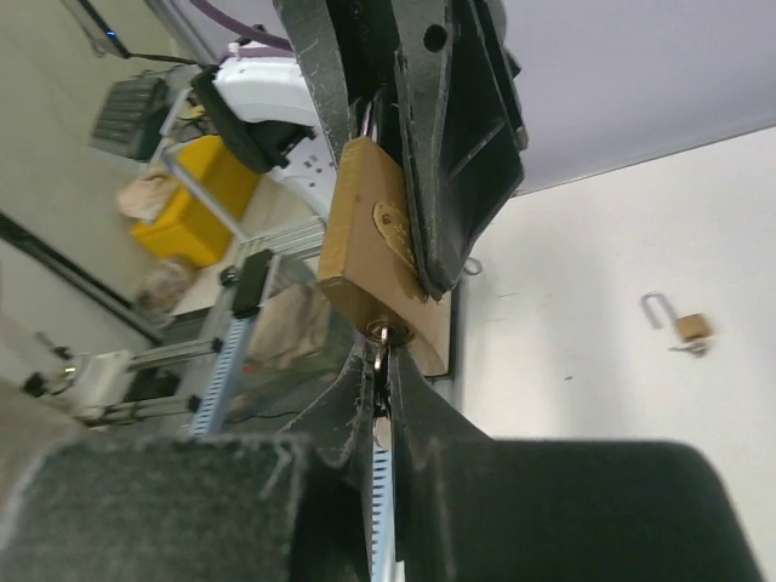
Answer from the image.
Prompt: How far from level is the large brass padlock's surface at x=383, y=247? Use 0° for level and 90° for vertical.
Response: 79°.

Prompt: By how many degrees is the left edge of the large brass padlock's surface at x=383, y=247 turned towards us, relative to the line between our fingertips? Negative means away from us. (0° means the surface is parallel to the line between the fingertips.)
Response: 51

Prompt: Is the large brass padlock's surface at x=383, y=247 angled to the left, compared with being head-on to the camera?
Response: No.

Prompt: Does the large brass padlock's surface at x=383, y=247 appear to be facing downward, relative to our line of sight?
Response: No.

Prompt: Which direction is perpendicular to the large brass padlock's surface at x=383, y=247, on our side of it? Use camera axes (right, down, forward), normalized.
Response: x=0.78, y=-0.27, z=-0.57

